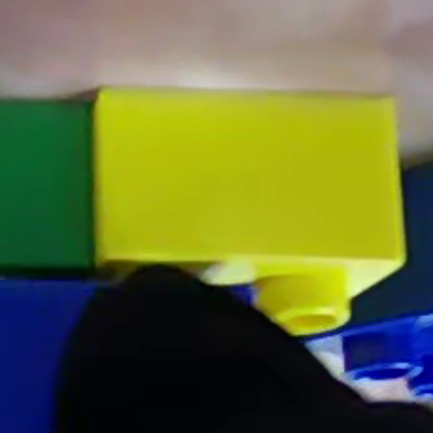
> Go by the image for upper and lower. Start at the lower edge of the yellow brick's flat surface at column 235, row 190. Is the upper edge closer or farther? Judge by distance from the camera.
farther
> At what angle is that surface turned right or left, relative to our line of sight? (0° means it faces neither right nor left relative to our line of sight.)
right by 20 degrees
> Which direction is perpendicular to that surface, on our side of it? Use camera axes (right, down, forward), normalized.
(0.32, -0.21, -0.93)
